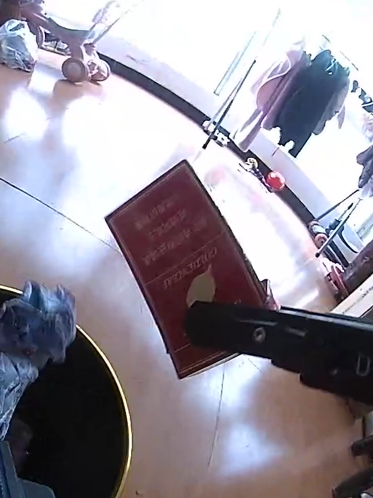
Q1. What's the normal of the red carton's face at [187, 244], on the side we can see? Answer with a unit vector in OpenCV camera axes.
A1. (-0.34, -0.15, -0.93)

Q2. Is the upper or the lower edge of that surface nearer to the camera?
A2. the lower edge

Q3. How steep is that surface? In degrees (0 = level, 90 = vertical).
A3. 74°

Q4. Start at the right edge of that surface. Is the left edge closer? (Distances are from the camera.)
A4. no

